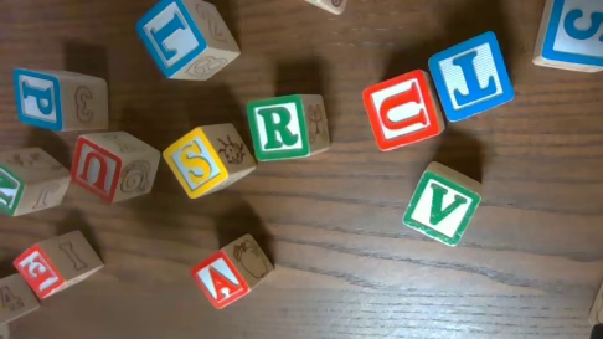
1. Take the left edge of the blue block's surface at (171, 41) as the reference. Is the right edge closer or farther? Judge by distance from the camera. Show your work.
Normal (right, down, forward): (-0.41, 0.18, -0.89)
Result: closer
